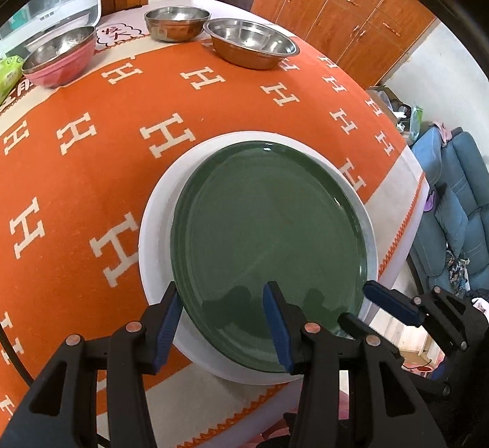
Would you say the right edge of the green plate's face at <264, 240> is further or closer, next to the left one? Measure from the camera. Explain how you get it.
Normal (right, down, forward): [0.40, -0.25, -0.88]
Result: further
